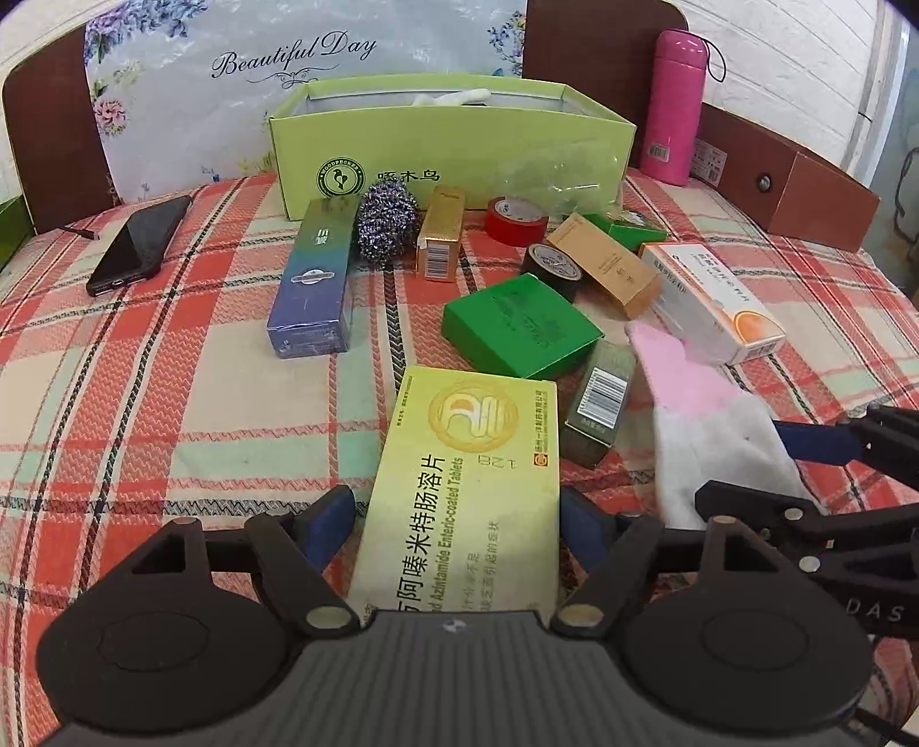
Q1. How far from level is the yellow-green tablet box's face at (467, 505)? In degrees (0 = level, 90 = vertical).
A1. 2°

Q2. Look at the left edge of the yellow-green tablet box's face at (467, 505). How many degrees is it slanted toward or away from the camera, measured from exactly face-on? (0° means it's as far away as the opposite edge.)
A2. toward by 4°

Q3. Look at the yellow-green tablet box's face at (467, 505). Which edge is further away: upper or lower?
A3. upper

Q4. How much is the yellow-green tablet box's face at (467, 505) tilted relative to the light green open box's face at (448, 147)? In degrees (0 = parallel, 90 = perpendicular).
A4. 90°

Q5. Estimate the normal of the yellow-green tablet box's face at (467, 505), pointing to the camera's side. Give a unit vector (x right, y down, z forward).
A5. (0.06, -0.65, -0.76)

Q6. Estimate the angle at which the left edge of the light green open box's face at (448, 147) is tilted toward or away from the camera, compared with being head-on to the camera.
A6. toward by 7°

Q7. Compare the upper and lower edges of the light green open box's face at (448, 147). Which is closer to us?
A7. upper

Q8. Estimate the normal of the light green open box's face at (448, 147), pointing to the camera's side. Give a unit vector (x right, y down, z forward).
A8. (0.14, 0.76, -0.64)

